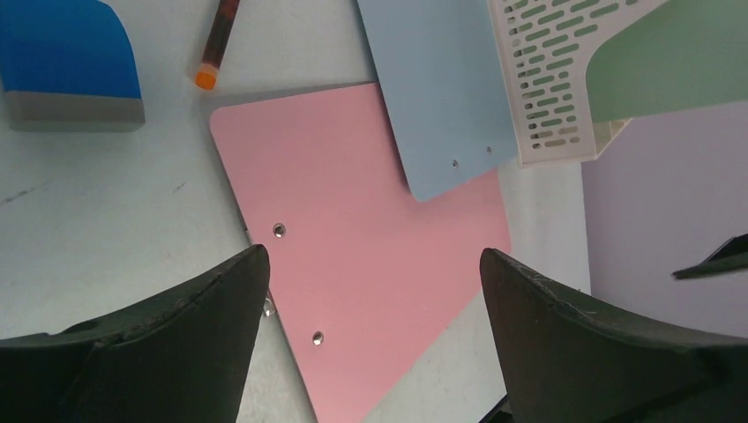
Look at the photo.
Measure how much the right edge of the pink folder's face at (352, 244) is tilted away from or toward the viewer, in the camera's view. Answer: away by 43 deg
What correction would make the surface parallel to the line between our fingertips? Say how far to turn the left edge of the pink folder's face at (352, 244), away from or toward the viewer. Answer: turn it away from the viewer by 46 deg
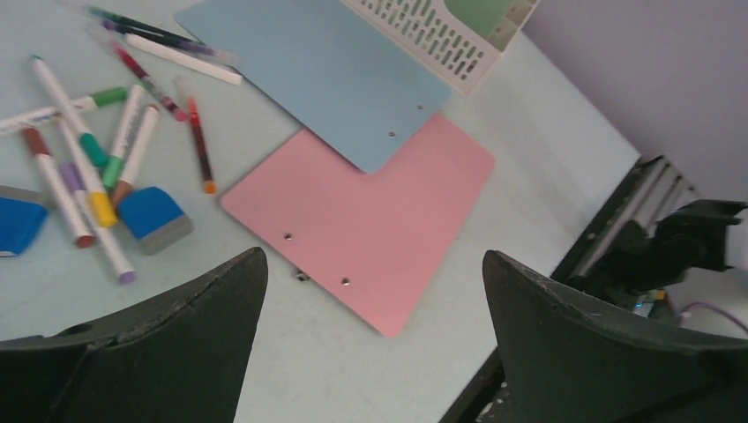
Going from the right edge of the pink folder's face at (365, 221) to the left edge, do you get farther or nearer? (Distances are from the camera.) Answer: nearer
